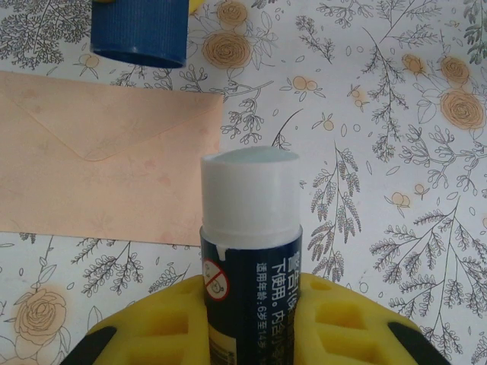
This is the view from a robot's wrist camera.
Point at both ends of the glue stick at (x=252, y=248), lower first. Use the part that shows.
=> (x=247, y=364) and (x=256, y=147)
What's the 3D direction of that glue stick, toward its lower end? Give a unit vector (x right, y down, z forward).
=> (-0.04, 0.99, 0.15)
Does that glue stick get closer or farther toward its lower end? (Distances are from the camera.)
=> farther
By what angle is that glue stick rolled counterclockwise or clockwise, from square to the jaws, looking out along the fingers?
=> CW by 3°
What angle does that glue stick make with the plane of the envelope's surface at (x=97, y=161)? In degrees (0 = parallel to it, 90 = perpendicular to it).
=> 28°
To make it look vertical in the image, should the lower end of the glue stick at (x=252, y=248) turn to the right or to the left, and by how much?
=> turn it right by 2°
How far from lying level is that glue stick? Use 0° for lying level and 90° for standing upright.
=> 28°
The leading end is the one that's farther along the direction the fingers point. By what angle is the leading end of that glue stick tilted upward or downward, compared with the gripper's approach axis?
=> up by 73°
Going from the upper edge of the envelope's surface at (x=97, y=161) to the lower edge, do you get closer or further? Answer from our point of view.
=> closer
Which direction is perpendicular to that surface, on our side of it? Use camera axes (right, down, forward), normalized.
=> (0.09, -0.33, -0.94)
